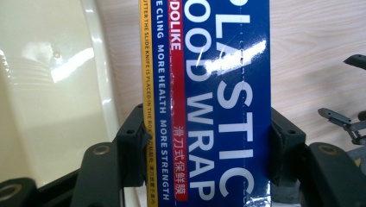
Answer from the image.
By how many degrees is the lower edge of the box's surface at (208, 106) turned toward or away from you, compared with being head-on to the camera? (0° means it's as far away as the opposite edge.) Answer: 3° away from me.
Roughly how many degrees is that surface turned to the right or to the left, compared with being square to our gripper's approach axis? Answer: 4° to the right.
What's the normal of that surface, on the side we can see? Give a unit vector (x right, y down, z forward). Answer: (0.07, 0.04, -1.00)
